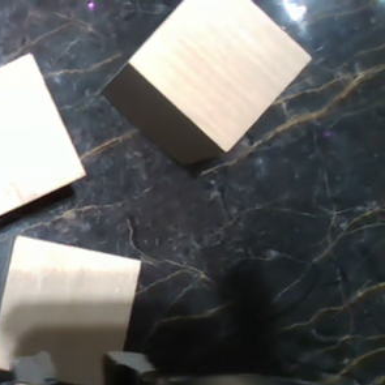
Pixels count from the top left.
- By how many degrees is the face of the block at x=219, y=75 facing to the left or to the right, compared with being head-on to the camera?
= right by 22 degrees
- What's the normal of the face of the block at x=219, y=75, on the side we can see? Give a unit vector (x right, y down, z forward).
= (0.34, -0.04, -0.94)
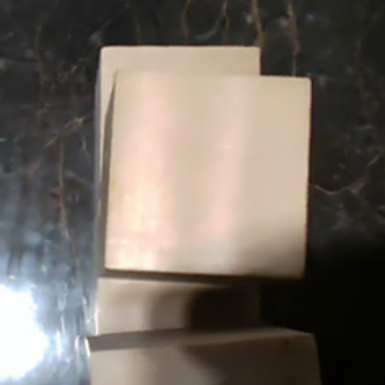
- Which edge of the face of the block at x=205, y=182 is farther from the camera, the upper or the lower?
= upper
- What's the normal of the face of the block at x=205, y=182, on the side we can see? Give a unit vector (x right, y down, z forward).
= (0.17, -0.17, -0.97)
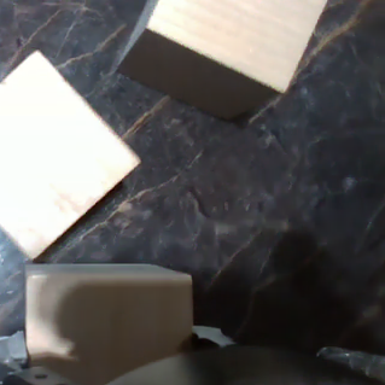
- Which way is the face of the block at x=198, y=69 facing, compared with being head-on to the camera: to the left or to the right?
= left
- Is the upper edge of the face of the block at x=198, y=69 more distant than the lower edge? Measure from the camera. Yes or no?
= no
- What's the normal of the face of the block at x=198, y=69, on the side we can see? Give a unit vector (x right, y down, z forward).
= (-0.38, 0.90, -0.21)
